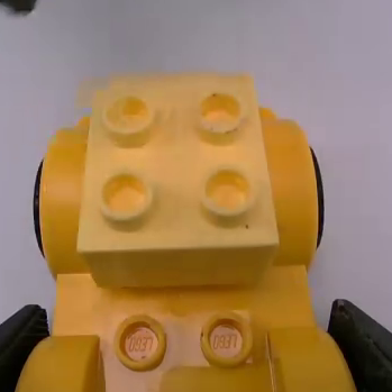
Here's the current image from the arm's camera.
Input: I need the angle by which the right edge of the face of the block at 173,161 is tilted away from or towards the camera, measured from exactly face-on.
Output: 3 degrees towards
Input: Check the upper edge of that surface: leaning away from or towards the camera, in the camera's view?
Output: away
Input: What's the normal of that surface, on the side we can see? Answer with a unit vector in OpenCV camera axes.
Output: (0.00, -0.38, -0.93)
